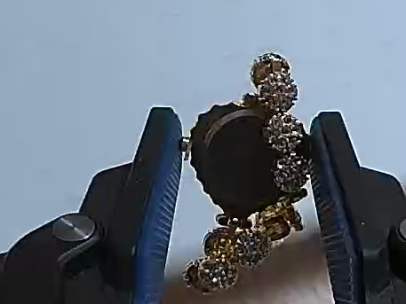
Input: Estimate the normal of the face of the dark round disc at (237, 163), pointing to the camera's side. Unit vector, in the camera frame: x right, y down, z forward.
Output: [-0.04, 0.16, -0.99]
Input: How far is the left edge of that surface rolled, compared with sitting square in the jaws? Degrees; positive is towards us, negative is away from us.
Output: 1
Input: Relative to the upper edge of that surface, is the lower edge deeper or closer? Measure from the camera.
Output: deeper
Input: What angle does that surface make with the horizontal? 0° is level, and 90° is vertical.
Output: 39°
